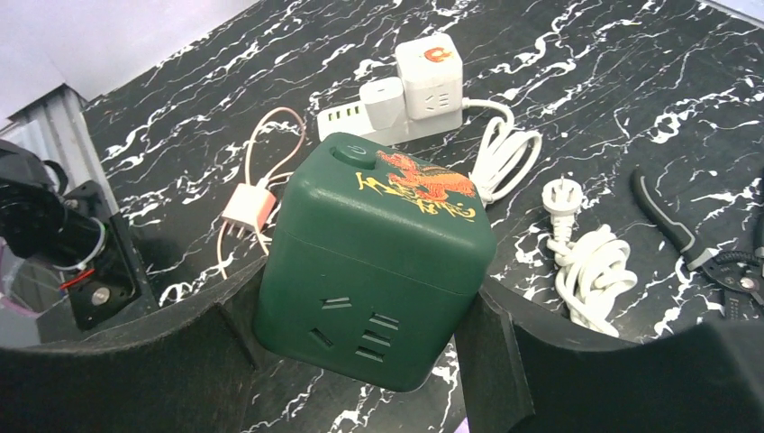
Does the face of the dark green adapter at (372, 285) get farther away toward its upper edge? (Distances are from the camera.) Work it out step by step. Normal (right, down, forward): x=-0.08, y=0.38, z=-0.92
Result: No.
